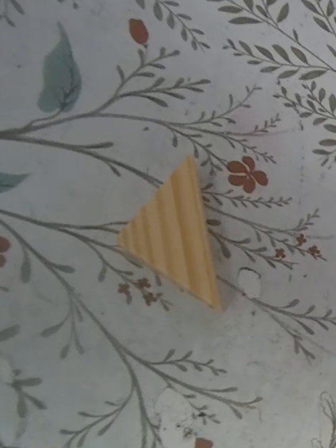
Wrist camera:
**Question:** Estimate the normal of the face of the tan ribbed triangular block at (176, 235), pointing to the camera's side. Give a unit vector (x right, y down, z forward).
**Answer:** x=-0.14, y=-0.34, z=-0.93

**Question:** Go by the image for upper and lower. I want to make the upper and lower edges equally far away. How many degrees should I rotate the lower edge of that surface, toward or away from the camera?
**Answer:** turn it away from the camera by 19°

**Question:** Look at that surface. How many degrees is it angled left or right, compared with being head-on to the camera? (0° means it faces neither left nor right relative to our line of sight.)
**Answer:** left by 8°

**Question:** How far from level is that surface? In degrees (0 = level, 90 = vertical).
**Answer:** 2°

